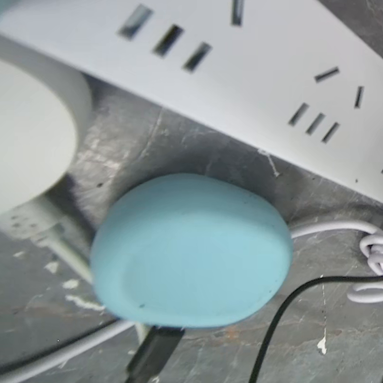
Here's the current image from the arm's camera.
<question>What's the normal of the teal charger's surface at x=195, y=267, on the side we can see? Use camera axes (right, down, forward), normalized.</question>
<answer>(-0.01, 0.50, -0.87)</answer>
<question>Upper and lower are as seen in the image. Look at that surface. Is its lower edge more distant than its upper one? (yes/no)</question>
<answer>yes</answer>
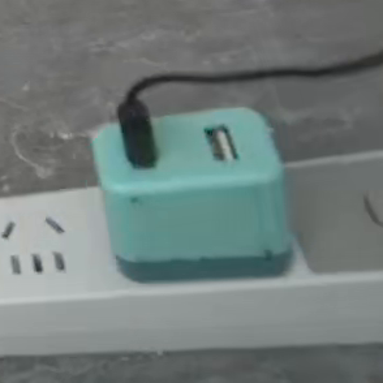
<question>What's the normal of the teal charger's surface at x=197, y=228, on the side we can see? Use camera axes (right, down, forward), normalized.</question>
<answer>(0.05, 0.68, -0.73)</answer>
